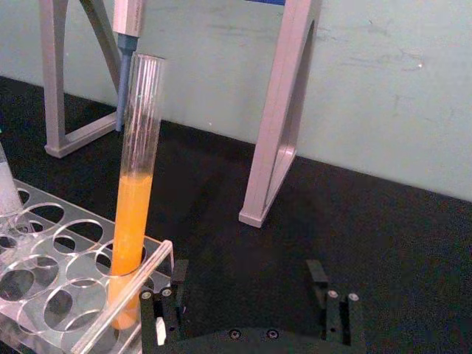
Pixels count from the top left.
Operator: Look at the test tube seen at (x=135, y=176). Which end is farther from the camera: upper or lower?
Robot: Lower
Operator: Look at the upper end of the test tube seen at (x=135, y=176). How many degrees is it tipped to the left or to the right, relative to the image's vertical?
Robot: Right by 7°
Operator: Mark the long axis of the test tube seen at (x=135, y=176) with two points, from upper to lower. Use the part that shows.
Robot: (x=151, y=55) and (x=120, y=301)
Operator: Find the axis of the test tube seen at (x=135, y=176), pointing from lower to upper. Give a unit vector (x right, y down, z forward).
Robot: [0.25, -0.88, -0.40]
